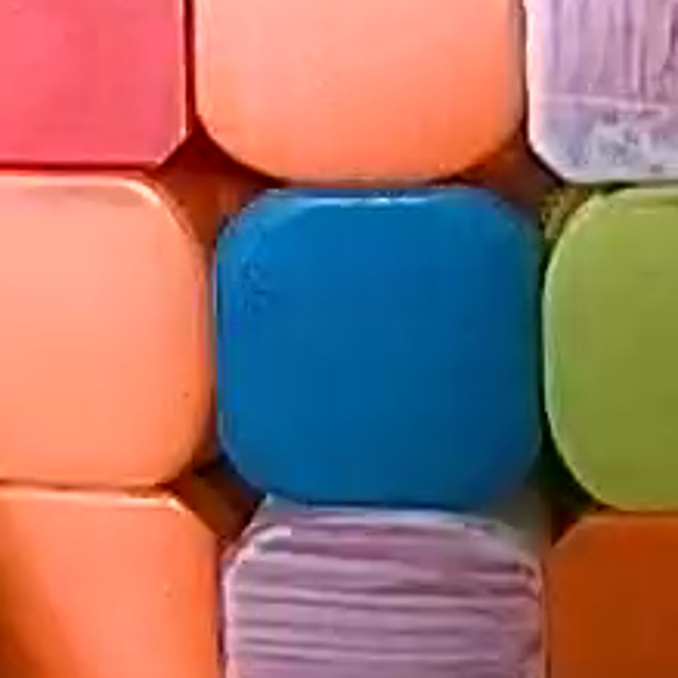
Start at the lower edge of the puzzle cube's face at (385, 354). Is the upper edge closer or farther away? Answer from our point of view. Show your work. Normal (right, down, forward): x=-0.14, y=0.22, z=-0.96
Result: closer
